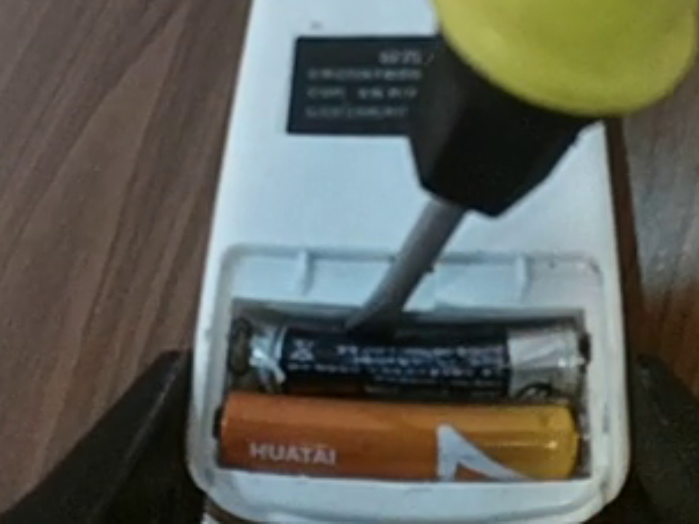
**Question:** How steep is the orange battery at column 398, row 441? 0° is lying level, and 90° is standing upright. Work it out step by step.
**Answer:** Ends: right column 577, row 442; left column 219, row 427
Axis, left to right (right, down, forward): [1.00, 0.06, -0.04]
Up: [-0.45, -0.27, -0.85]
Result: 25°

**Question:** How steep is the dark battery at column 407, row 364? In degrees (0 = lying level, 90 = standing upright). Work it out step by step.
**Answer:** Ends: left column 228, row 358; right column 587, row 357
Axis, right to left (right, down, forward): [-1.00, -0.01, 0.09]
Up: [-0.45, -0.27, -0.85]
Result: 22°

